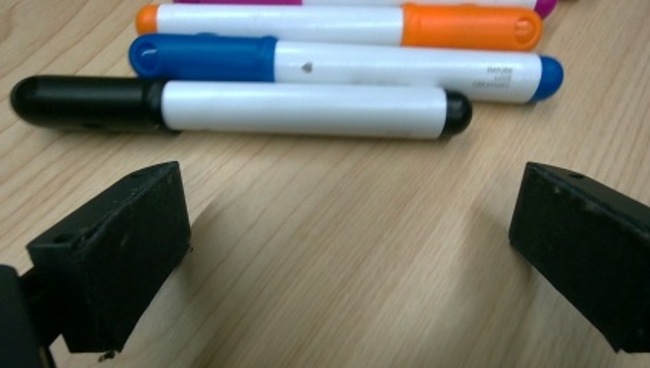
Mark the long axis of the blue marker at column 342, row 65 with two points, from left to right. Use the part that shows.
column 129, row 52 and column 562, row 80
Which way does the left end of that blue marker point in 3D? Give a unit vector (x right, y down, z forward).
x=-1.00, y=-0.05, z=-0.04
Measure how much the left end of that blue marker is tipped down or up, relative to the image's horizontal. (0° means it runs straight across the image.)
Up by 4°
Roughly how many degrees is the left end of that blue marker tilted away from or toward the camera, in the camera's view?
Toward the camera by 5°
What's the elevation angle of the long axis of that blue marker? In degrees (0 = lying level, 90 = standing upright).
3°
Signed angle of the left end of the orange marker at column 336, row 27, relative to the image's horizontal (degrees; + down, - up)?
-2
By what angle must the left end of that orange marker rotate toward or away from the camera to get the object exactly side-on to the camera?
Turn it away from the camera by 2°
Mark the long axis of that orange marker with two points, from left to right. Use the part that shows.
column 135, row 21 and column 541, row 35
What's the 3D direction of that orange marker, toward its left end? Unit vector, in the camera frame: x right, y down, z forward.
x=-1.00, y=-0.03, z=-0.01
